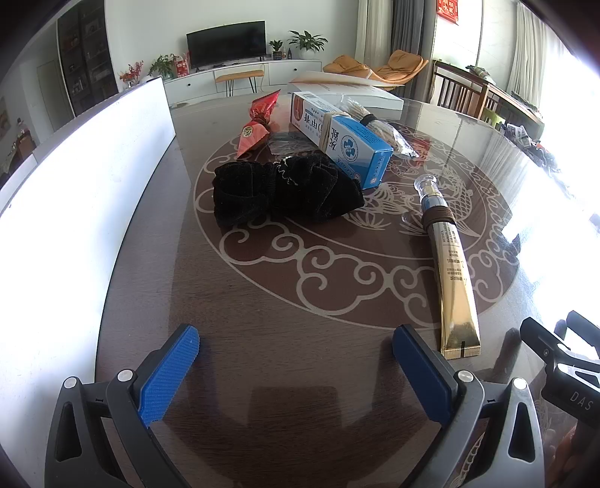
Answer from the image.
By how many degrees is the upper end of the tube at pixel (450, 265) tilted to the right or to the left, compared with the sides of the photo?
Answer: 12° left.
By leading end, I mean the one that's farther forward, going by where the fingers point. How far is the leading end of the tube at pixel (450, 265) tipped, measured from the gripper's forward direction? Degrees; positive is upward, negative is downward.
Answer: 49
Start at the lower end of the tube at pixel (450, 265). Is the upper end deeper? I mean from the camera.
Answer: Yes.
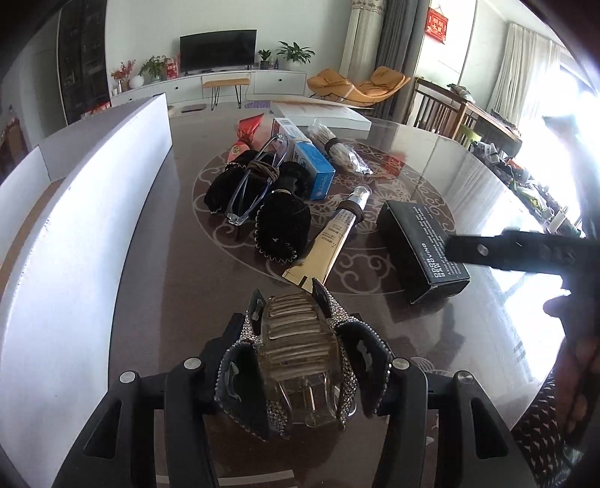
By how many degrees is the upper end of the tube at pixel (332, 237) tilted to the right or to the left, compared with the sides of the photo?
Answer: 32° right.
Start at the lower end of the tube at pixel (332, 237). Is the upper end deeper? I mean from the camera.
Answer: Yes.
